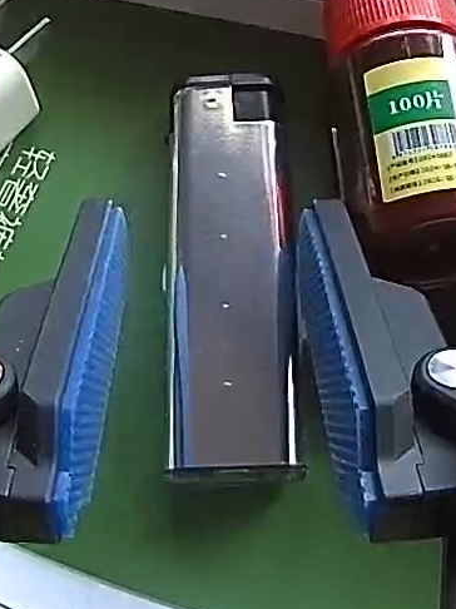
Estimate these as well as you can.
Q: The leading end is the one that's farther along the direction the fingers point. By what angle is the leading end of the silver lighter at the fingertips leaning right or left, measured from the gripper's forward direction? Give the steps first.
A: Ends: upper (225, 74); lower (236, 483)
Axis, lower to upper (right, down, forward): (-0.02, -0.93, 0.38)
Fingers: (-0.03, -0.58, 0.82)
Result: 0°
